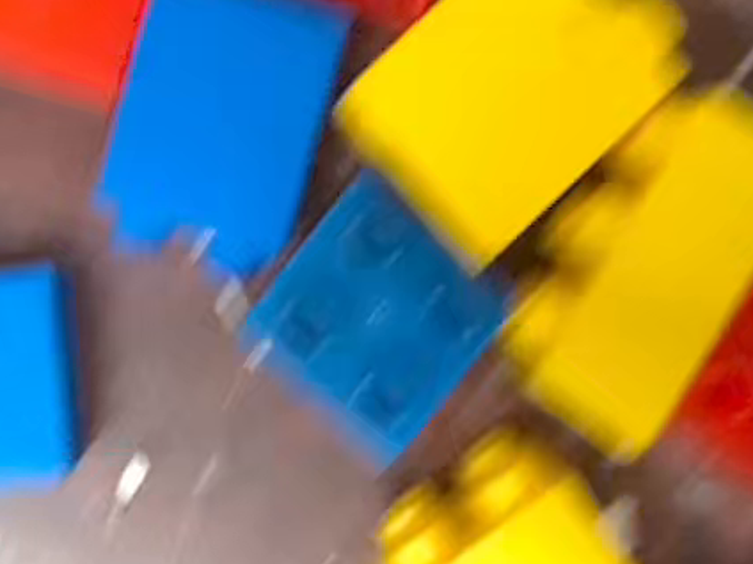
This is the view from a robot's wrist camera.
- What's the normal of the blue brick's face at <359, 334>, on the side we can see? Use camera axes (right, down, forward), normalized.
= x=0.04, y=0.11, z=-0.99
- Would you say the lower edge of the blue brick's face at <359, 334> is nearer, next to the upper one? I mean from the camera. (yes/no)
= No
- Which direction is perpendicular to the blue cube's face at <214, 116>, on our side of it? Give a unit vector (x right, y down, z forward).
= x=0.04, y=0.09, z=-1.00
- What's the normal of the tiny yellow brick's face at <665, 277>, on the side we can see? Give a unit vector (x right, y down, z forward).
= x=0.04, y=0.08, z=-1.00
